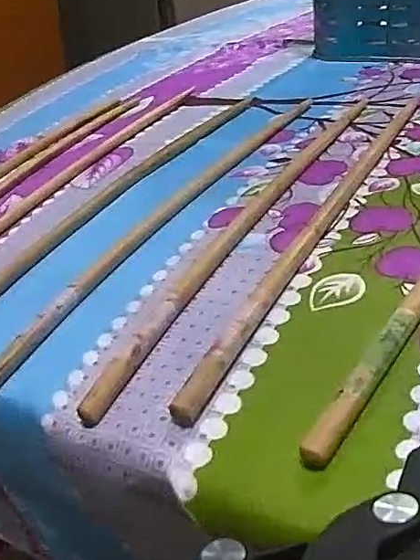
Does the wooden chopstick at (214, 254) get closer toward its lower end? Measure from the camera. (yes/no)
yes

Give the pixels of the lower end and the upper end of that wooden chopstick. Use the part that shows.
(82, 422) and (367, 100)

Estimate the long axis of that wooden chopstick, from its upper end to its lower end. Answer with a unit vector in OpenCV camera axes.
x=-0.53, y=0.60, z=-0.60

